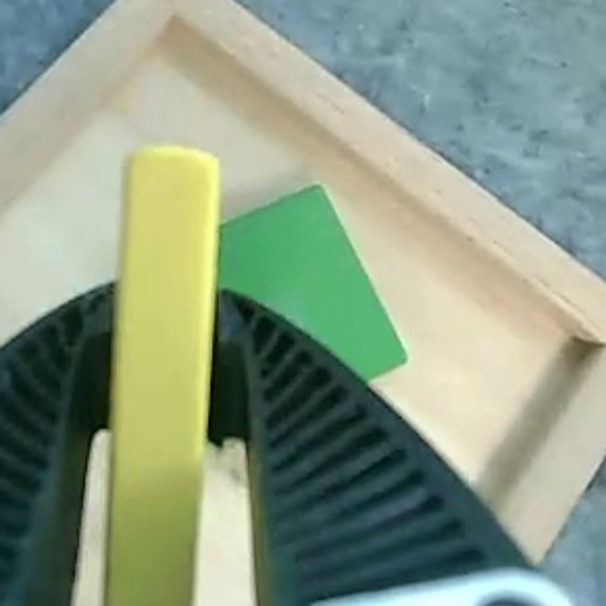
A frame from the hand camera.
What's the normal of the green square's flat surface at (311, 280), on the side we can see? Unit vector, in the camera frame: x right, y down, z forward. x=0.18, y=-0.19, z=-0.97
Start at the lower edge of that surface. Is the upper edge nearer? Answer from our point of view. Nope
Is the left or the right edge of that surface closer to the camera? Left
